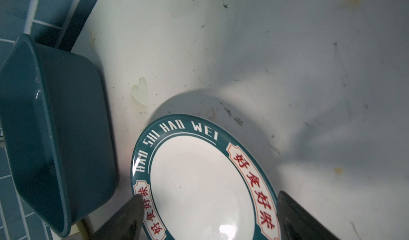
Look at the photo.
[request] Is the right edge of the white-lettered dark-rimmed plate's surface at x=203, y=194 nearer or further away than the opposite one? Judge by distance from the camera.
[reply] Nearer
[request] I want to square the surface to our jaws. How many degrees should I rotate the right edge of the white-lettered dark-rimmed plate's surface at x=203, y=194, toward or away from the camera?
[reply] Turn it away from the camera by 29 degrees
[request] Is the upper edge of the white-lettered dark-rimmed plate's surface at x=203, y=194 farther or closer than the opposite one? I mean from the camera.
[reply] Closer
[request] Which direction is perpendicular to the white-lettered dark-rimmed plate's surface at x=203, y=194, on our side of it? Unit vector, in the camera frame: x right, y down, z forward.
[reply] [-0.50, 0.15, -0.85]
